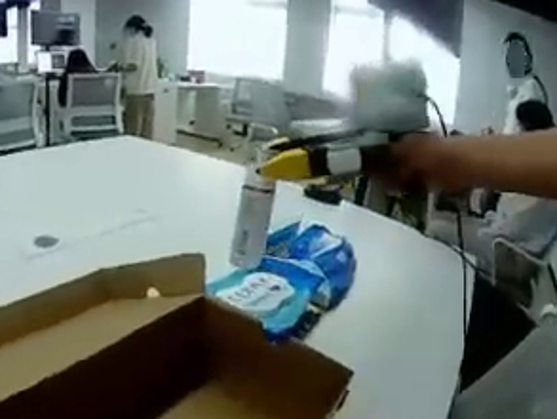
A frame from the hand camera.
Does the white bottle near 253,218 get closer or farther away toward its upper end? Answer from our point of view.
Closer.

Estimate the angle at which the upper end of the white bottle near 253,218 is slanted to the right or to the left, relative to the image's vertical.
To the right by 9°.

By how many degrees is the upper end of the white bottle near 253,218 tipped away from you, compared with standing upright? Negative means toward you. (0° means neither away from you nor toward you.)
7

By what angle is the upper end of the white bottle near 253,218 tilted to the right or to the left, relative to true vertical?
0°.

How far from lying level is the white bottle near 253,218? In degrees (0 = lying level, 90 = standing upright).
83°.

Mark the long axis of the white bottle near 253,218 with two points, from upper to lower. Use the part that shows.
261,167 and 244,269

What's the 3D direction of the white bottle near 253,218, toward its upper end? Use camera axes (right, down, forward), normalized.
[0.18, -0.96, -0.20]

